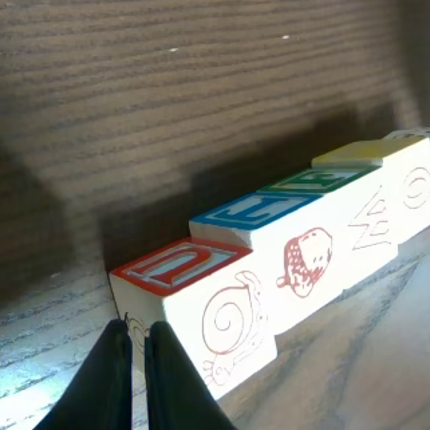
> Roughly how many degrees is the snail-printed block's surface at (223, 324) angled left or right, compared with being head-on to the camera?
right by 41 degrees
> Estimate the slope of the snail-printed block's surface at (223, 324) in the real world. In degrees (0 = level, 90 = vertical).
2 degrees
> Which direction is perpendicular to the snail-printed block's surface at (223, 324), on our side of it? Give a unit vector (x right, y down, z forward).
[0.63, 0.05, -0.78]
